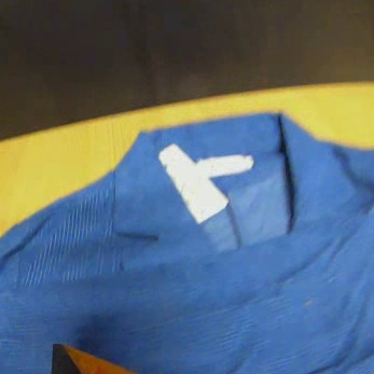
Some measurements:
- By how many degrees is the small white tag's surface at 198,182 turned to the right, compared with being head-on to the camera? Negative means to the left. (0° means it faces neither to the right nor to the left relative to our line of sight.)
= -2
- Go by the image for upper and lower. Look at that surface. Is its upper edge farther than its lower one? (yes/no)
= Yes.
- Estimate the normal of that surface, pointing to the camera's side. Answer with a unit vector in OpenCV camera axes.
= (-0.05, -0.66, -0.75)
